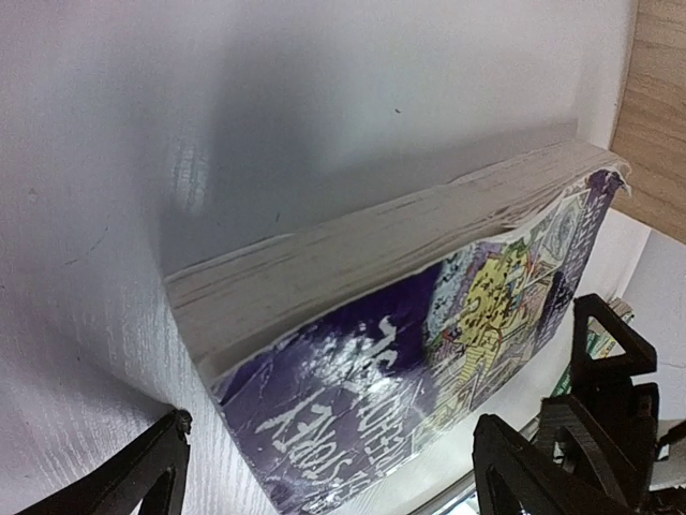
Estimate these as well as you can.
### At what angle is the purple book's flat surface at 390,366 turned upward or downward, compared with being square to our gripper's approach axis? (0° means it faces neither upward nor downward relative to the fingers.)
Down by 8 degrees

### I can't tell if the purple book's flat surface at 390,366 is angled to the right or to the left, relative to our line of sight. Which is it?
Right

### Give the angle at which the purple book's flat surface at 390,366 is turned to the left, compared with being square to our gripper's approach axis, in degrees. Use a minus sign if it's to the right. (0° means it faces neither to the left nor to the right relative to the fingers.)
-34

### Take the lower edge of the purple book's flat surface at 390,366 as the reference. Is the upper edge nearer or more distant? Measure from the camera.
Nearer

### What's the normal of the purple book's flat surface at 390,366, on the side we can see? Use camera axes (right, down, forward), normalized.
(0.57, 0.47, -0.68)

